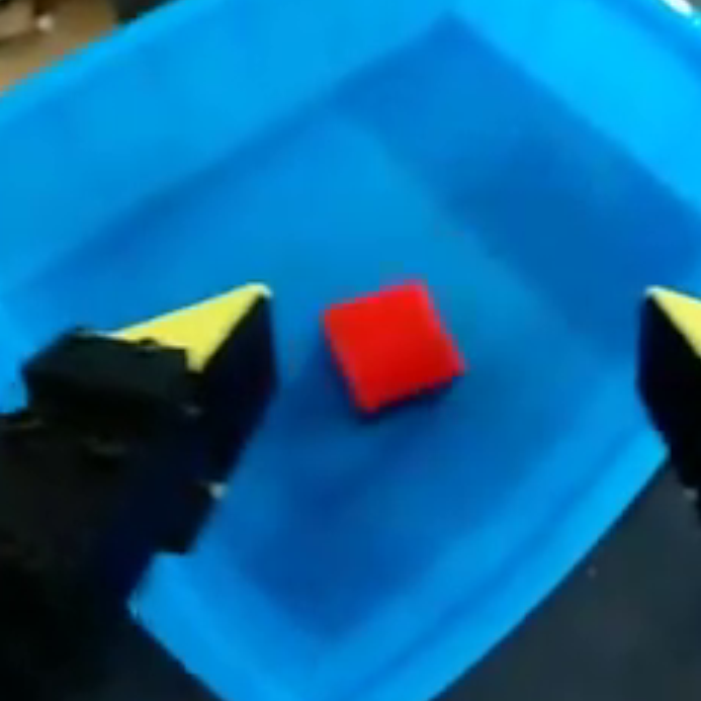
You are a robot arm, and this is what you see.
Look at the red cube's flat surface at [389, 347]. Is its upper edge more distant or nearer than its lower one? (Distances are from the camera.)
more distant
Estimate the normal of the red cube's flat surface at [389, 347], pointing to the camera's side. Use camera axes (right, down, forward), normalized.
[0.01, -0.28, -0.96]
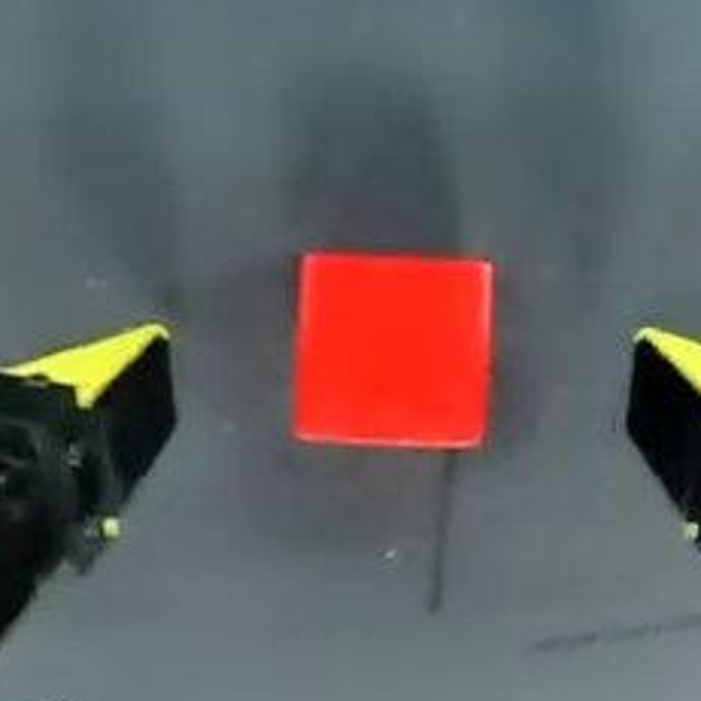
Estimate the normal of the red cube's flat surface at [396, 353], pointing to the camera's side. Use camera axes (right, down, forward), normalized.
[-0.03, 0.19, -0.98]
